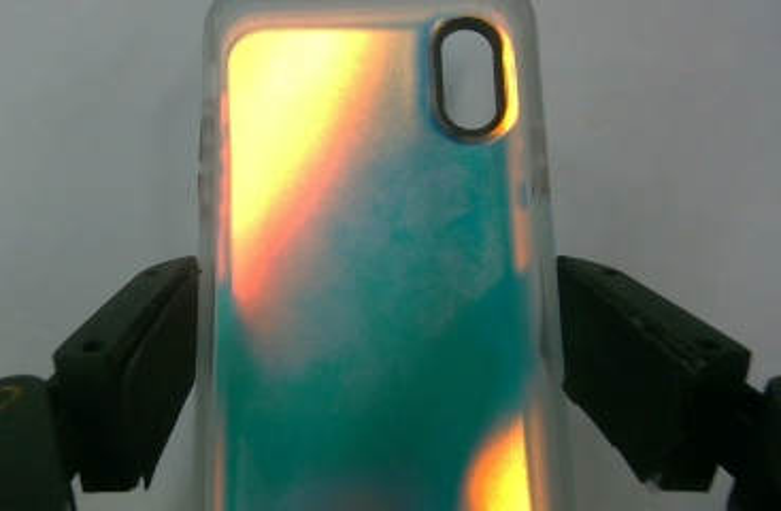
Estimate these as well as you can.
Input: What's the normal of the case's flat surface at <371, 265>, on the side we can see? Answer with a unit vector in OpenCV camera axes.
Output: (0.10, -0.12, -0.99)
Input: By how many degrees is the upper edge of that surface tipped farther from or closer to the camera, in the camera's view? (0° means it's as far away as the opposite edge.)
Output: farther by 6 degrees
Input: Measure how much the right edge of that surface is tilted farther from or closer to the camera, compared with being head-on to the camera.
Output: farther by 4 degrees
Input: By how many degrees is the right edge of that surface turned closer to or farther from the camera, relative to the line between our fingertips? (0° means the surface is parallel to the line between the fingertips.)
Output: closer by 1 degree
